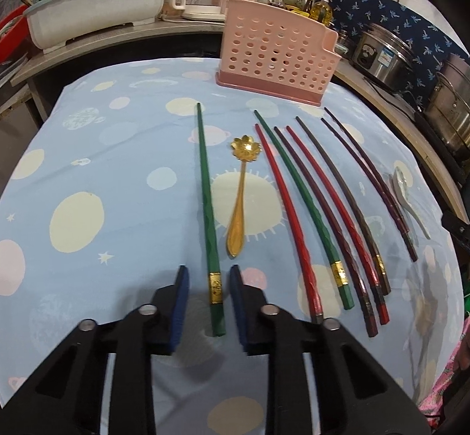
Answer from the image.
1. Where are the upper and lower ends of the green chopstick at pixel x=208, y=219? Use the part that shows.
x=198, y=102 and x=219, y=336
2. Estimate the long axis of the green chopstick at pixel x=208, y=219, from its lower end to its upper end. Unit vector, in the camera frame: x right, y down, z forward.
[-0.14, -0.86, 0.49]
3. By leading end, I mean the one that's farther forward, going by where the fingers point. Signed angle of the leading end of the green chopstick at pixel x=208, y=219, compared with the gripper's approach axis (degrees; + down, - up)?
-44
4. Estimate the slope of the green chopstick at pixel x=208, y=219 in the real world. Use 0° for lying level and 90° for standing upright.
1 degree
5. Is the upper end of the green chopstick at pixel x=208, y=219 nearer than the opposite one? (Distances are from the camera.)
no
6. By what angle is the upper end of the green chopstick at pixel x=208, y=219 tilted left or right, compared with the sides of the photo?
5 degrees left
